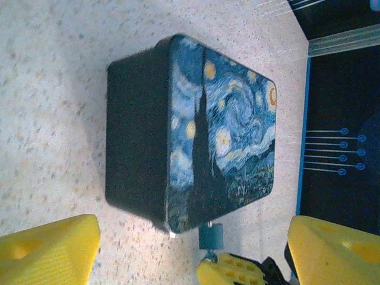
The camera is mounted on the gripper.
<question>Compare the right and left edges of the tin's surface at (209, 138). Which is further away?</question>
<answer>right</answer>
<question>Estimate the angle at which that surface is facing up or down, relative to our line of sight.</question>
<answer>down by 3°</answer>
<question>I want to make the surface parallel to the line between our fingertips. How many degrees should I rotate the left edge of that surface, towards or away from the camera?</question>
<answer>turn it away from the camera by 51°</answer>
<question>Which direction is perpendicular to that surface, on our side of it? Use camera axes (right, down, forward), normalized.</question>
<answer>x=0.76, y=0.04, z=-0.65</answer>
